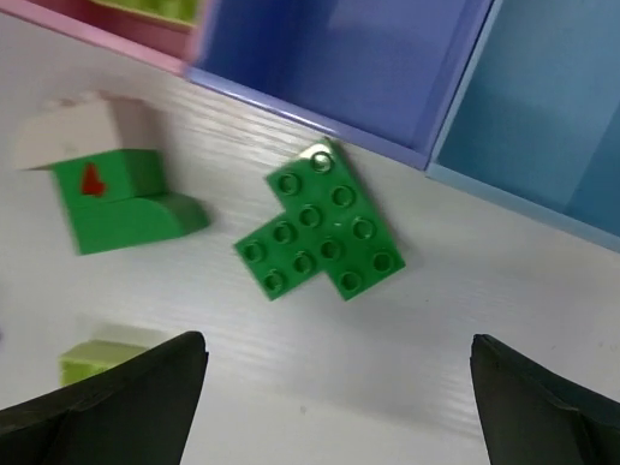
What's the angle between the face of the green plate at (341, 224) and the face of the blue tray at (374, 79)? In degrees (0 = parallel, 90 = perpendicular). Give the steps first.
Normal (right, down, forward): x=-0.16, y=0.16, z=-0.98
Other normal: x=-0.15, y=0.16, z=-0.98
Result: 0 degrees

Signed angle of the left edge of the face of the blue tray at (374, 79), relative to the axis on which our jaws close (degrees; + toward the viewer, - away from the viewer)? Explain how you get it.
Normal (right, down, forward): x=-0.15, y=0.16, z=-0.98
Line between the fingertips: x=0.99, y=0.00, z=-0.10
Result: -3

